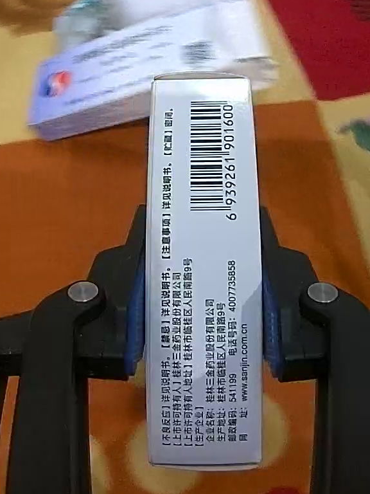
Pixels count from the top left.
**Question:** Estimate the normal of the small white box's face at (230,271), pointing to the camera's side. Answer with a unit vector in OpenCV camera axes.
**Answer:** x=-0.07, y=-0.08, z=-0.99

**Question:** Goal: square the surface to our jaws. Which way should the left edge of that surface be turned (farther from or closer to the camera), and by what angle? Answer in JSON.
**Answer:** {"turn": "closer", "degrees": 2}

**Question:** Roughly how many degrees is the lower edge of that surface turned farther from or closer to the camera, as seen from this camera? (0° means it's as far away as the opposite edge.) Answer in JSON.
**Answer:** {"direction": "closer", "degrees": 1}

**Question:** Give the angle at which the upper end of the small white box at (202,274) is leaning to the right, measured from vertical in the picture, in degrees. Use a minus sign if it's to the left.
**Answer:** 0

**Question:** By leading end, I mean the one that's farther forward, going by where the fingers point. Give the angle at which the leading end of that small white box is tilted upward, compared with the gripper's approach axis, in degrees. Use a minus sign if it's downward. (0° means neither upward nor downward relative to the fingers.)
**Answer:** 53

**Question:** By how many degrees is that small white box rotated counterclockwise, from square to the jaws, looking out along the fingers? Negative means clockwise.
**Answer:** 0

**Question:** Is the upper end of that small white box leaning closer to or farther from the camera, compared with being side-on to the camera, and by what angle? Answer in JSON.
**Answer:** {"direction": "none", "degrees": 0}

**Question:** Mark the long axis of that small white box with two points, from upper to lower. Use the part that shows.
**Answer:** (201,73) and (203,469)

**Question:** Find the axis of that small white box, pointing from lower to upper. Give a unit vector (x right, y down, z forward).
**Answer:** x=0.00, y=-1.00, z=0.06

